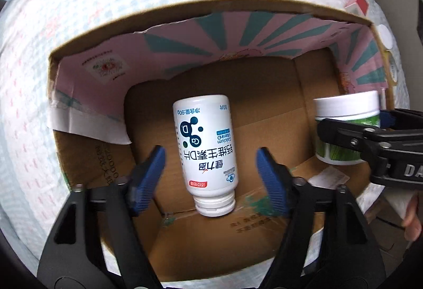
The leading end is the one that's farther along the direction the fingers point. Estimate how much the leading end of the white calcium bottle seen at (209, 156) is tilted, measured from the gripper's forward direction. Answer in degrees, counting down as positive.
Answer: -74
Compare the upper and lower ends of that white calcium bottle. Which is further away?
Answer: the lower end
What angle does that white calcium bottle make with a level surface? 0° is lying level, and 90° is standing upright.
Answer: 1°
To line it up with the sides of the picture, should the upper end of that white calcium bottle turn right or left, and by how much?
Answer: turn it right by 6°
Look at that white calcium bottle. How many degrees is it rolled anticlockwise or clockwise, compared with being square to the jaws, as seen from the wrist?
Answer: anticlockwise by 6°
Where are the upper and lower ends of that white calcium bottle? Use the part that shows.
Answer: (203, 95) and (216, 216)
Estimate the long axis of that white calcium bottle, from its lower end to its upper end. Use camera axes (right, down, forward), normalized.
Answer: x=-0.09, y=-0.97, z=-0.22
